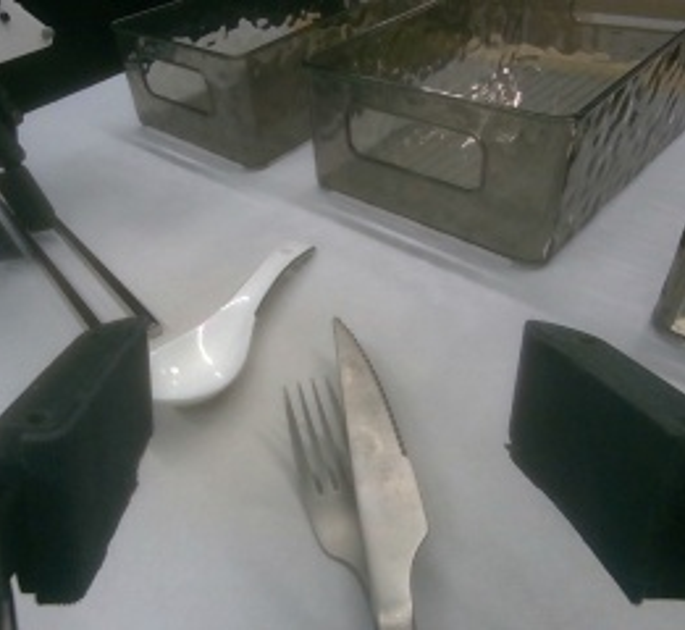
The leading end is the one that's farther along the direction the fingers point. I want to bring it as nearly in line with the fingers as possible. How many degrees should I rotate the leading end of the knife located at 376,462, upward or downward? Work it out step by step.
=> Ends: upper 346,317; lower 411,628
Axis, lower to upper (right, down, forward): x=-0.14, y=-0.68, z=0.72
Fingers: x=-0.11, y=-0.31, z=0.95
Result: Turn it down by 25 degrees.
